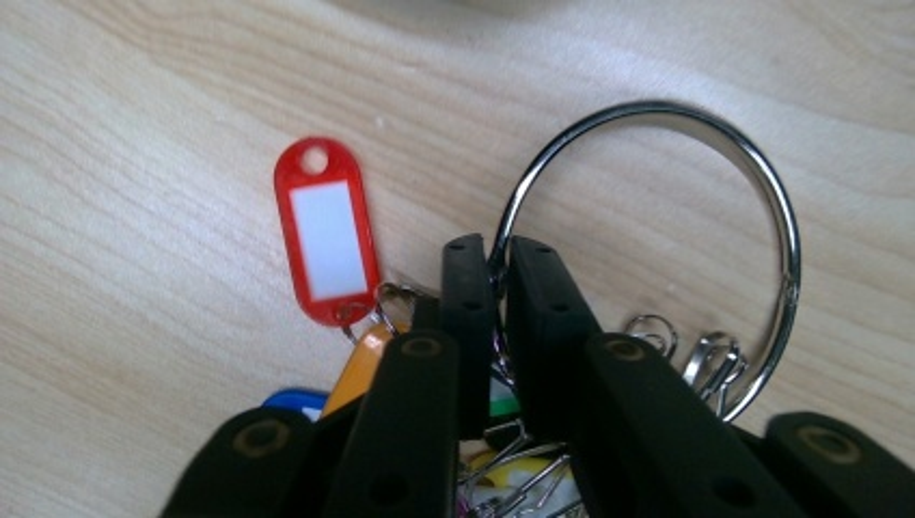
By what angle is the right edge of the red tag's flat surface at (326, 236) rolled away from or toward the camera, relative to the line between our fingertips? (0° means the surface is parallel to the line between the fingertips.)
away from the camera by 5 degrees
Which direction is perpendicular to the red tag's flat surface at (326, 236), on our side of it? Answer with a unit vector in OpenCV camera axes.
[0.09, 0.09, -0.99]
